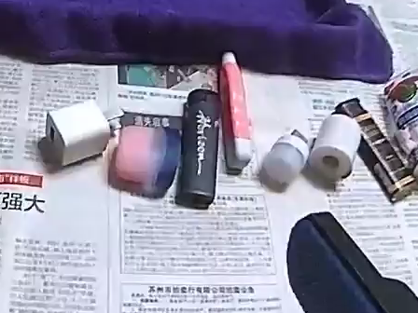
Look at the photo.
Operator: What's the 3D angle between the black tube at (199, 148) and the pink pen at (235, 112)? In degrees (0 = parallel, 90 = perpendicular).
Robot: 5°.
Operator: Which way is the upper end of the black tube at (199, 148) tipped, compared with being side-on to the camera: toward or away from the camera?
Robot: Away.
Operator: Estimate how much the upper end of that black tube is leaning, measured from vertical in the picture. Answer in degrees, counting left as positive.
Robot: -3
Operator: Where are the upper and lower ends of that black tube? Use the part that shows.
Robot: (202, 88) and (195, 207)
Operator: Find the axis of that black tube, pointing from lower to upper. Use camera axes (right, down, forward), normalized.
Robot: (0.03, -0.83, 0.56)
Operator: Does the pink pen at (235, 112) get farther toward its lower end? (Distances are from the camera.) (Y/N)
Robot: N
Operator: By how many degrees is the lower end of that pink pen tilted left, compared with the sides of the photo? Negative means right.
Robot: -6
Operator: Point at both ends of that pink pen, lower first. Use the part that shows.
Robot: (241, 171) and (228, 52)
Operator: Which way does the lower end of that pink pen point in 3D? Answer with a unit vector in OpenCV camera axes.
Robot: (0.05, 0.84, -0.54)
